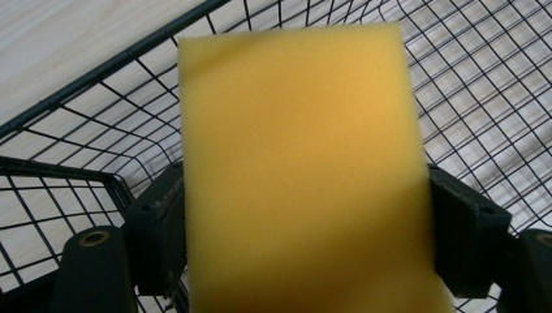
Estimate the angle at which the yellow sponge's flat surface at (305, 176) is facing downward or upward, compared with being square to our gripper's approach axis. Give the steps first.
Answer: Normal (right, down, forward): x=0.05, y=-0.11, z=-0.99
Fingers: x=0.00, y=-0.32, z=0.95
Result: up by 25 deg
